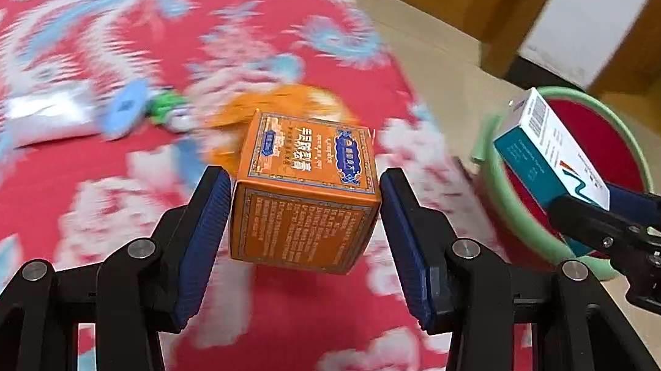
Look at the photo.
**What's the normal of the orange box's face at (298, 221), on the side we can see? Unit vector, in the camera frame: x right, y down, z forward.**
[0.01, 0.71, -0.70]

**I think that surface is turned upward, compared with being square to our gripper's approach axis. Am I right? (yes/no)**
no

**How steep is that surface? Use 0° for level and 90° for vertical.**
76 deg

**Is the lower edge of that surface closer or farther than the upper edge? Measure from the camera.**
farther

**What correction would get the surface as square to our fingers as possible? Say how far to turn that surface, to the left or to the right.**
turn it right by 2 deg

